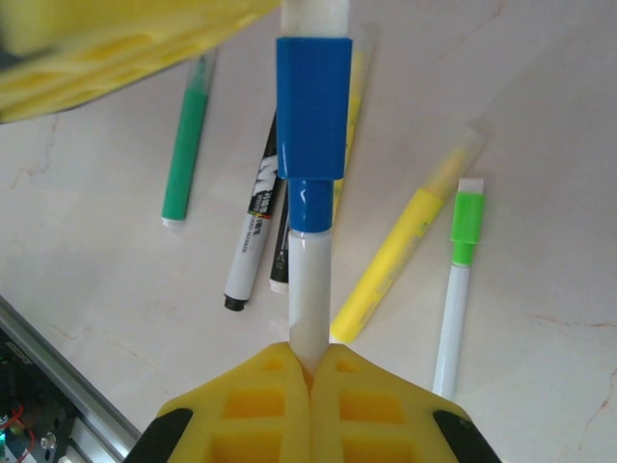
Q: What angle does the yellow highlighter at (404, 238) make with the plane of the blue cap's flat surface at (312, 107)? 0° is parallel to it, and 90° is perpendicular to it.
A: 7°
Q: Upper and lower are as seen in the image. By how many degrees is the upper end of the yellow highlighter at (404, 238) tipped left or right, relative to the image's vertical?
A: Right by 34°
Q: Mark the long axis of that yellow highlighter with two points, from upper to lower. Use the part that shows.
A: (475, 130) and (336, 338)
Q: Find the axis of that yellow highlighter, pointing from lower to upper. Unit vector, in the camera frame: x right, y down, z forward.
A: (0.51, -0.84, -0.19)
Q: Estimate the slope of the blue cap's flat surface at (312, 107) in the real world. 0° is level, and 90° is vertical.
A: 35°
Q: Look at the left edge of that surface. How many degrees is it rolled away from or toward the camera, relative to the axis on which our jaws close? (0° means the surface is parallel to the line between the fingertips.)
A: Toward the camera by 1°
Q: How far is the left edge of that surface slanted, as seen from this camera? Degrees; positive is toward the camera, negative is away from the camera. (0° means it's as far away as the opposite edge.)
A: 1
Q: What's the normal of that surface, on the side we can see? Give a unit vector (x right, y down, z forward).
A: (0.01, 0.36, -0.93)
